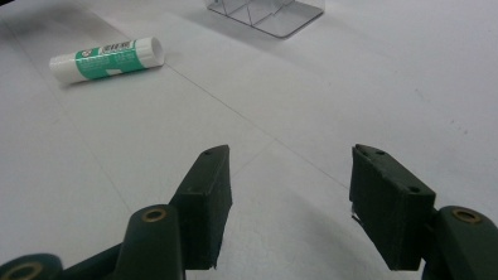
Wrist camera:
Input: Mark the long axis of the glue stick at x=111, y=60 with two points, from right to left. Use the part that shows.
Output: x=162, y=50 and x=51, y=72
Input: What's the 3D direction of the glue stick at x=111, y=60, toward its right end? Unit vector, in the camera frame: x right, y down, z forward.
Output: [0.98, -0.16, -0.15]
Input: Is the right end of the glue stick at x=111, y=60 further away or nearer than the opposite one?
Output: Nearer
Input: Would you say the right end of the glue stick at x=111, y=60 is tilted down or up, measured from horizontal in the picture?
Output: Up
